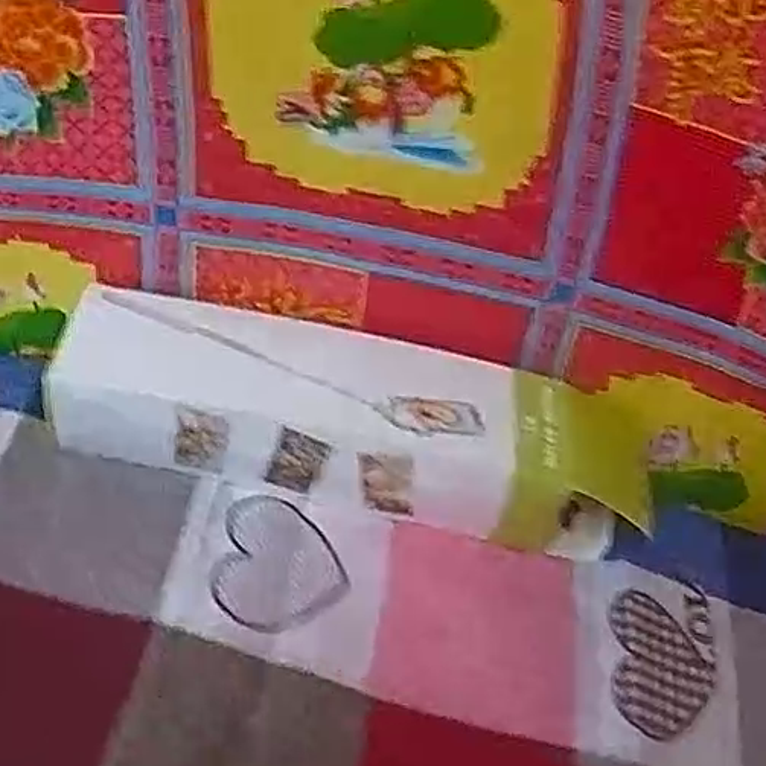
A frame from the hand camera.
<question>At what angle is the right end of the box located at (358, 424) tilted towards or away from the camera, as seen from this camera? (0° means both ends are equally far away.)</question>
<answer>0°</answer>
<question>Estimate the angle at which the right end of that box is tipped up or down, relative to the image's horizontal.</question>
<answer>15° down</answer>
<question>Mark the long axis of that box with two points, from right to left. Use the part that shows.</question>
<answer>(652, 513) and (50, 352)</answer>
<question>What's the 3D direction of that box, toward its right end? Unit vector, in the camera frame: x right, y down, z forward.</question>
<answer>x=0.98, y=0.21, z=0.03</answer>
